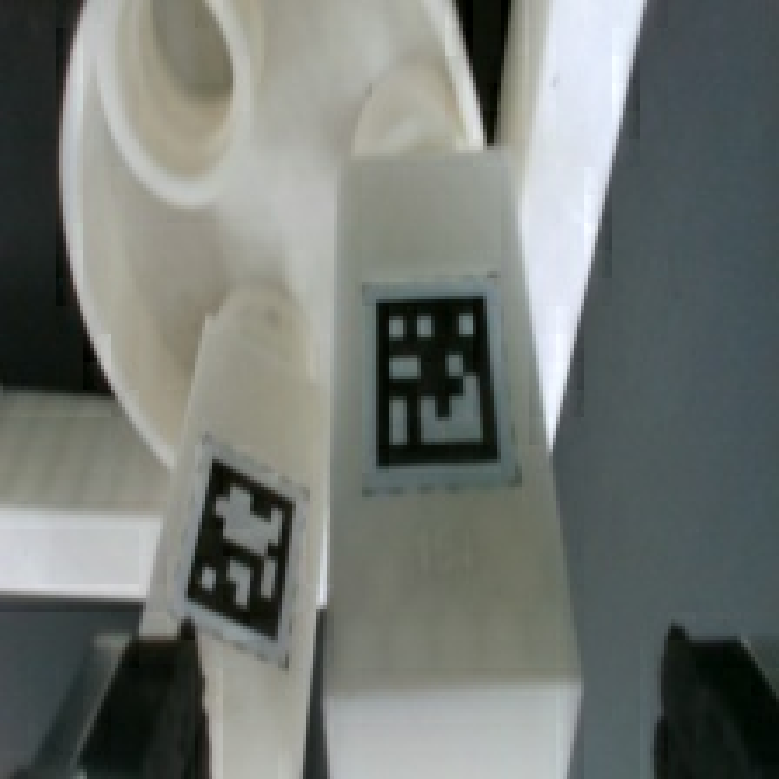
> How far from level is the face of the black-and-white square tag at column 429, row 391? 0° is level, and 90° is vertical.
72 degrees
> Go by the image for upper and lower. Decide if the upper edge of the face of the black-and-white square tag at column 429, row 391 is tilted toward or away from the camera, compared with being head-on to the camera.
Away
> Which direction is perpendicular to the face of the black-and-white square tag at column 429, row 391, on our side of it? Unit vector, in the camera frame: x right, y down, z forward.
[-0.02, -0.57, -0.82]
